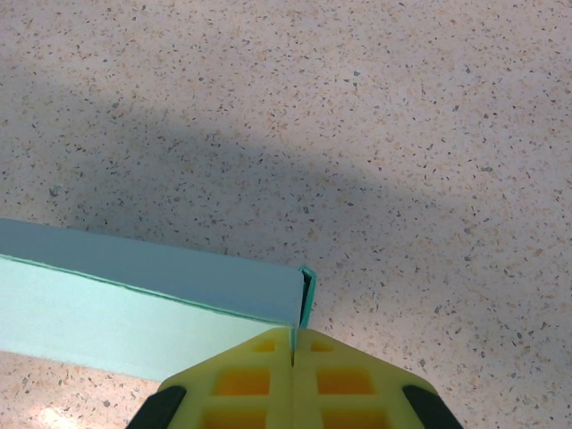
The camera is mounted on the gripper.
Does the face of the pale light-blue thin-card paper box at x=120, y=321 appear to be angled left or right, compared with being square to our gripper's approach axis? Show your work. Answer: Normal (right, down, forward): [-0.18, 0.33, -0.92]
Fingers: [0.01, -0.43, 0.90]
Result: Left.
